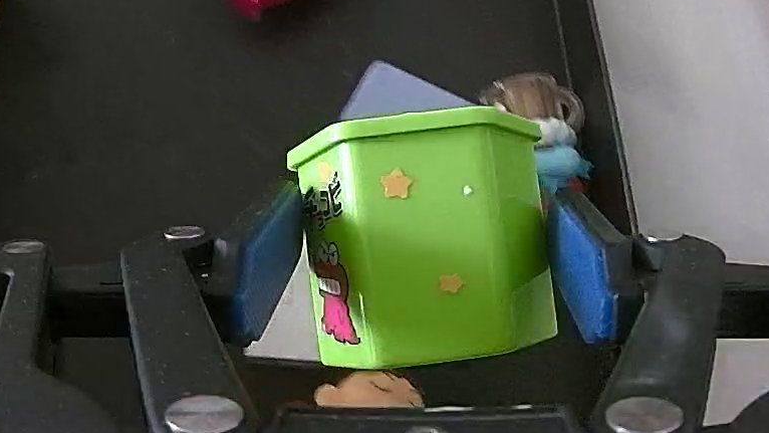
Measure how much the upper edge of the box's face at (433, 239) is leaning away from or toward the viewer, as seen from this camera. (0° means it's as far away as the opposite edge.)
toward the viewer by 4 degrees
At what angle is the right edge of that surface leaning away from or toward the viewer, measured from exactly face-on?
toward the viewer by 1 degree
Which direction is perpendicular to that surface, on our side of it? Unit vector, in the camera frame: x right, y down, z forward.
x=-0.08, y=0.04, z=-1.00
